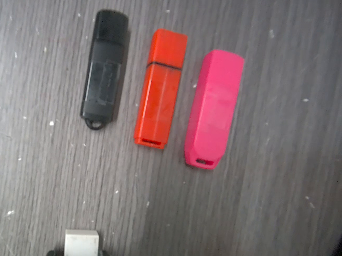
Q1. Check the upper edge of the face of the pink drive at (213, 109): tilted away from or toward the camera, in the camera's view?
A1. away from the camera

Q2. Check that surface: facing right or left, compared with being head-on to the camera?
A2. right

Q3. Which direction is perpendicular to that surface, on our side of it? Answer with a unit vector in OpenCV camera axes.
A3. x=0.50, y=-0.12, z=-0.86

